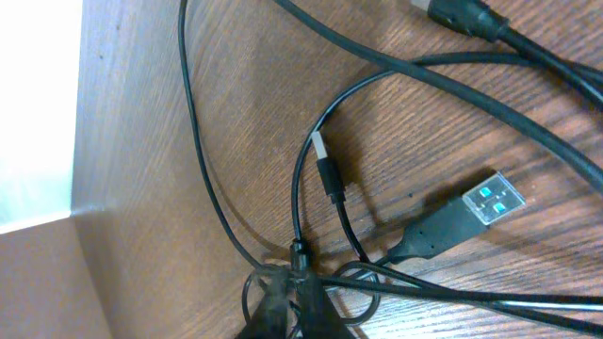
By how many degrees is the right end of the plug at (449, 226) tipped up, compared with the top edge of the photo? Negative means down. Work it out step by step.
Ends: right (516, 190); left (389, 258)
Result: 28
